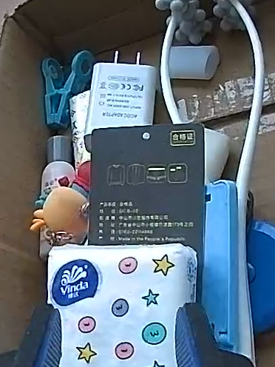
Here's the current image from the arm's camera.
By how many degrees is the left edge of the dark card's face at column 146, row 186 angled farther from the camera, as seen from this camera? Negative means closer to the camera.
14
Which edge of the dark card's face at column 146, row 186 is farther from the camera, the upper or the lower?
upper
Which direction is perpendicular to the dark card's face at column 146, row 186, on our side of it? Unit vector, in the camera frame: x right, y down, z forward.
x=-0.26, y=-0.20, z=-0.95
